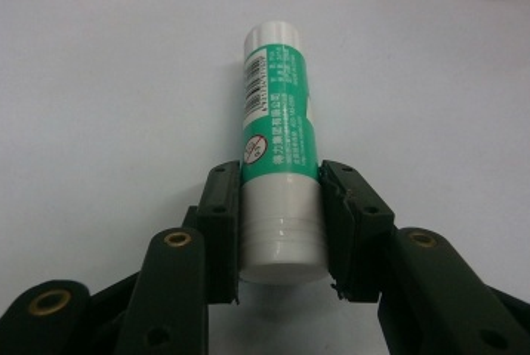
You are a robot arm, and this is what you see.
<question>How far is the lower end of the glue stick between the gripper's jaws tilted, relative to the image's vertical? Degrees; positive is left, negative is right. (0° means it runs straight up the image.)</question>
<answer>-1</answer>
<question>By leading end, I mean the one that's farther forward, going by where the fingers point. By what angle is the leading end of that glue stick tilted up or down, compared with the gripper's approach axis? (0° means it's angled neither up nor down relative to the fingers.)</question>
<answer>45 deg up</answer>
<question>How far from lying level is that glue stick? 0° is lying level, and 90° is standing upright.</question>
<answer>1 deg</answer>
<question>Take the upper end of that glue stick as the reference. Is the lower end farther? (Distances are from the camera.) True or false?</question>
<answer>false</answer>
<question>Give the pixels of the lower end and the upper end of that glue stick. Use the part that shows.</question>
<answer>(x=283, y=283) and (x=276, y=21)</answer>
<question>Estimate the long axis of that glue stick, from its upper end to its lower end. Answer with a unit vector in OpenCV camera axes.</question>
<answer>(0.00, 0.89, -0.46)</answer>
